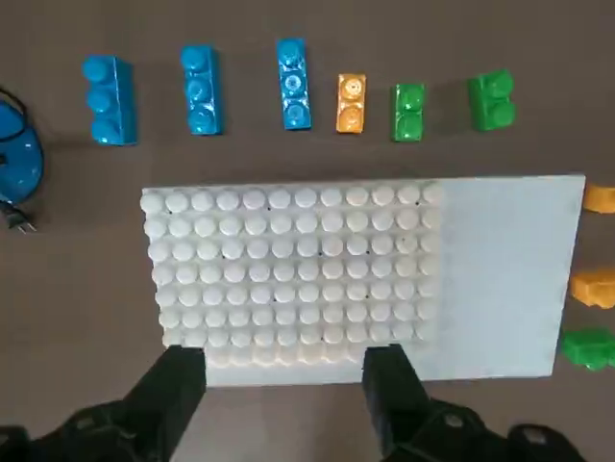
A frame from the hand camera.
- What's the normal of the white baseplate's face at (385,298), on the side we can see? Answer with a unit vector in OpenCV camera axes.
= [0.06, 0.24, -0.97]
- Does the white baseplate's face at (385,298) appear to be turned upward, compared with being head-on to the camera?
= no
